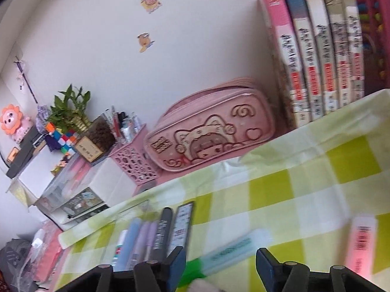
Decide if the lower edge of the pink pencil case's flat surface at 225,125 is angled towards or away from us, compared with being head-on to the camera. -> away
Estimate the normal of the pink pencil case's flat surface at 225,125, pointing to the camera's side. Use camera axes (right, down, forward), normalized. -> (-0.13, 0.47, -0.87)
